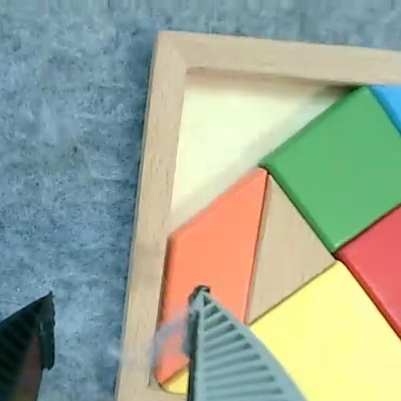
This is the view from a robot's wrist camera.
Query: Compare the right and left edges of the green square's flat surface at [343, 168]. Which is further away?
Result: Right.
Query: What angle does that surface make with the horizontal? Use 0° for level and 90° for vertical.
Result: 1°.
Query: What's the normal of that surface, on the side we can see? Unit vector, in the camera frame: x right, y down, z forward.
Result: [0.24, 0.06, -0.97]
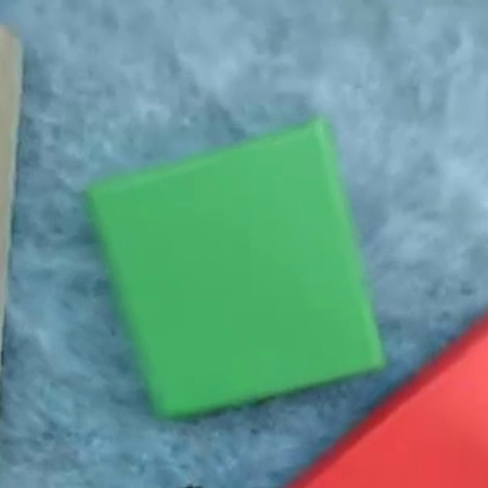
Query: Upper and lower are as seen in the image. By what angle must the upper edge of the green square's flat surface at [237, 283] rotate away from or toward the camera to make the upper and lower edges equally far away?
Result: Turn it 8° away from the camera.
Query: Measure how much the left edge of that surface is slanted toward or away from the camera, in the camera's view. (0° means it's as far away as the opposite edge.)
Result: 4° away.
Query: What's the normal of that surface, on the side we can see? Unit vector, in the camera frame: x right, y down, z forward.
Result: [-0.07, 0.08, -0.99]
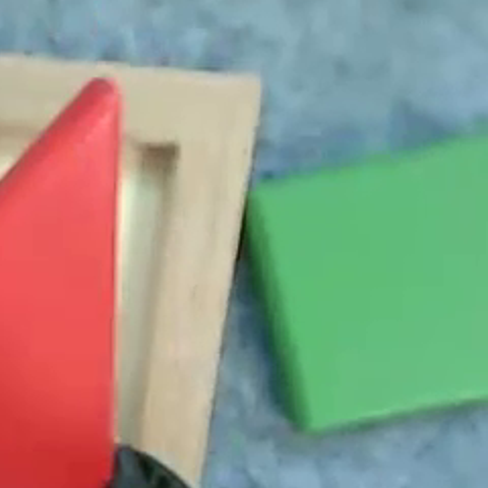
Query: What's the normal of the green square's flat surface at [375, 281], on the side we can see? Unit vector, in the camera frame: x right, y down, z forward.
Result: [0.15, 0.00, -0.99]
